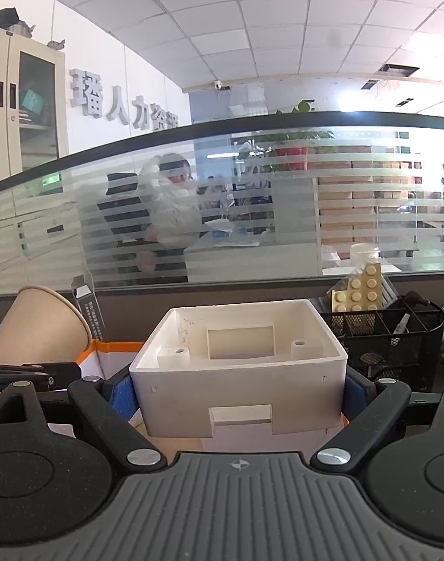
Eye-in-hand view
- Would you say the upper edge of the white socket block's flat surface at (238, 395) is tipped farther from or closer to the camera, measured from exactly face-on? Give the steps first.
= Normal (right, down, forward): (-0.03, 0.08, -1.00)
Result: closer
